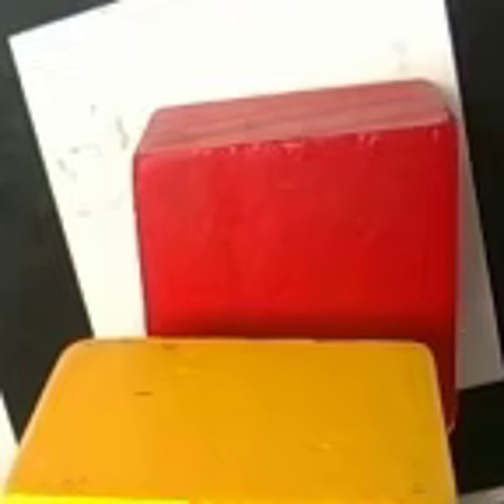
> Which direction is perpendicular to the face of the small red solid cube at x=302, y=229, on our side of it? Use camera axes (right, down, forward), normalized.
x=-0.04, y=0.19, z=-0.98
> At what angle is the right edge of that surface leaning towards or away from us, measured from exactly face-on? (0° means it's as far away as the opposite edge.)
0°
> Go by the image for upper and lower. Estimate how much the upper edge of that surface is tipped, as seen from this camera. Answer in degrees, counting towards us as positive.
10
